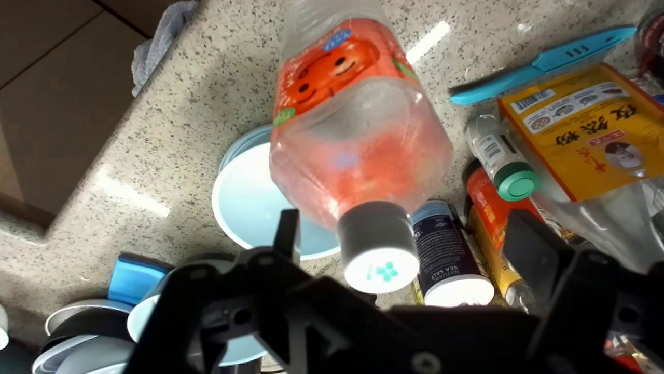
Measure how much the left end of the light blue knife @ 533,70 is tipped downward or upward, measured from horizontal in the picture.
Down by 23 degrees.

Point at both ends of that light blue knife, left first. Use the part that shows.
453,105 and 635,25

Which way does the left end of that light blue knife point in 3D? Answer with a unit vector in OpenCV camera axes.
x=-0.90, y=0.38, z=0.20

